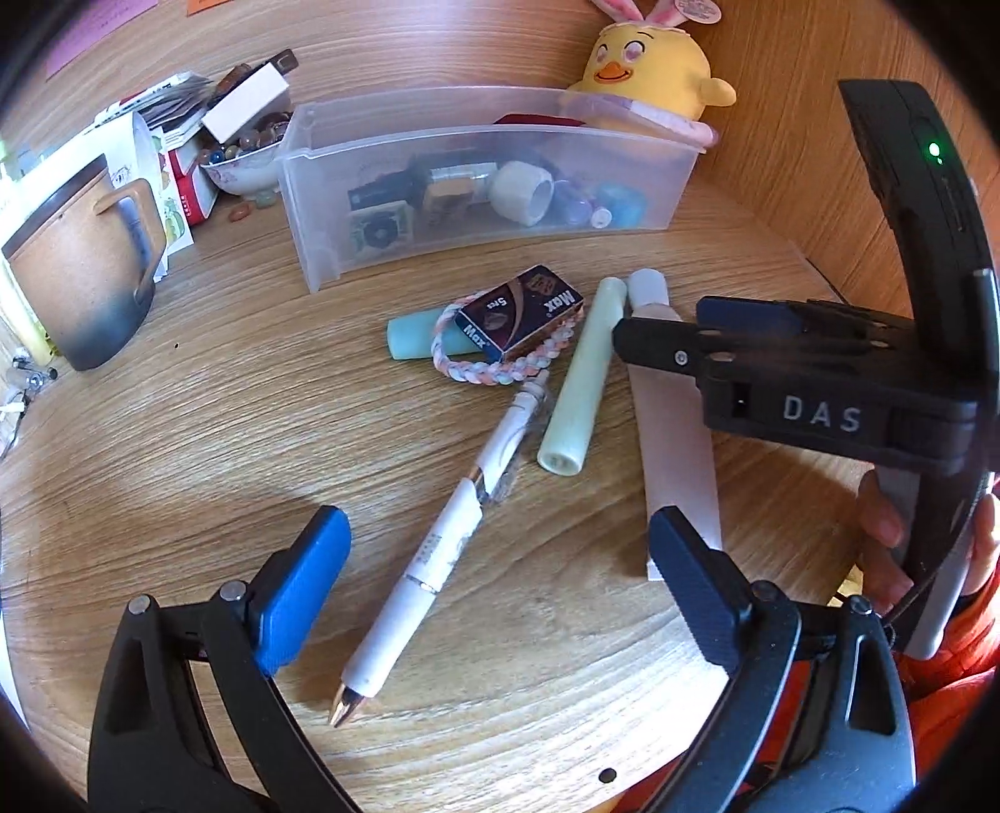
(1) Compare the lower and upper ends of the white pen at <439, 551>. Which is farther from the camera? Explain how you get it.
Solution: Ends: upper <545, 369>; lower <332, 726>
Axis, lower to upper (right, down, forward): x=0.45, y=-0.72, z=0.53
Result: The upper end
